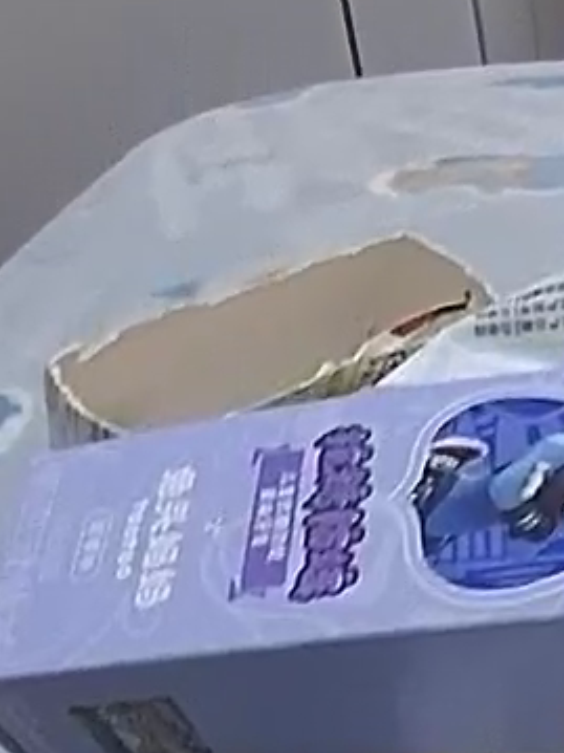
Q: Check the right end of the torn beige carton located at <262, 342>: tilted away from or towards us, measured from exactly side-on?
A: away
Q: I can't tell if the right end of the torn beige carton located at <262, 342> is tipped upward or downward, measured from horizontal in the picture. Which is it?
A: up
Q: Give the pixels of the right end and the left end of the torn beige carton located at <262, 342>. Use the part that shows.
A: <481, 278> and <48, 419>
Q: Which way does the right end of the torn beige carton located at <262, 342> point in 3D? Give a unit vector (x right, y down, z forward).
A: [0.89, -0.30, 0.34]
